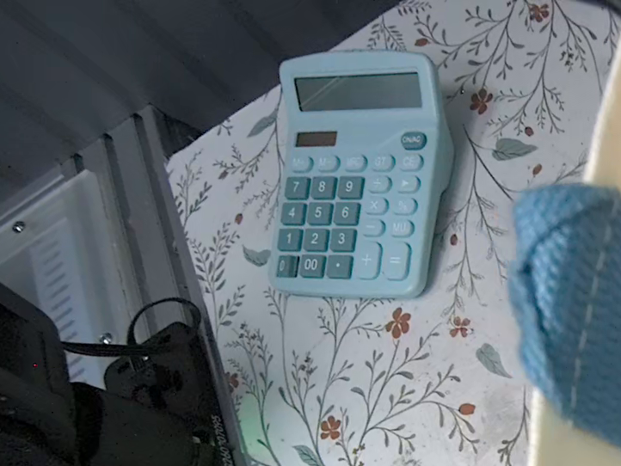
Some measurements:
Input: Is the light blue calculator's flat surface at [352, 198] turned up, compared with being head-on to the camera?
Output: yes
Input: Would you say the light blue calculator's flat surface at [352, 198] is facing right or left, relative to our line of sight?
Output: left
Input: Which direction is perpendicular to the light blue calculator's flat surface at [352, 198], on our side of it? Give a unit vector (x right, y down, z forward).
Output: (-0.68, -0.37, -0.62)
